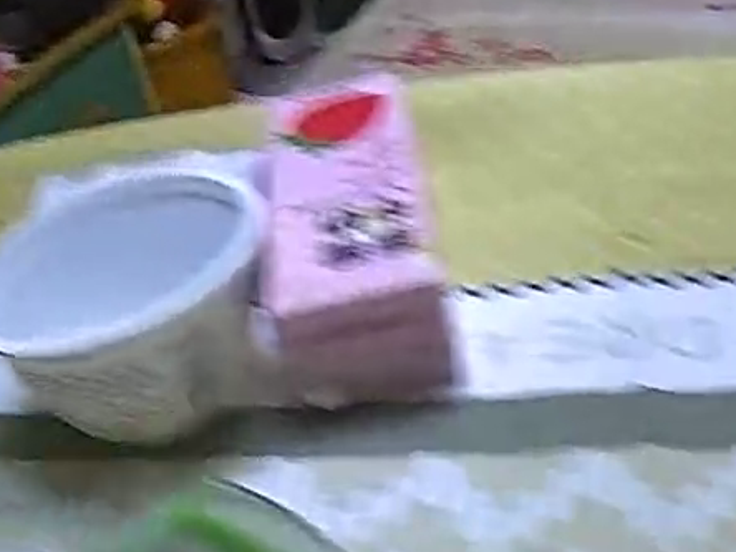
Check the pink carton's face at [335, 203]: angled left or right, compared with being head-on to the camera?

left

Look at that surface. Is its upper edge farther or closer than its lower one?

farther

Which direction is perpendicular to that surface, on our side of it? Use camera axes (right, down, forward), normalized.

(-0.22, -0.75, -0.62)

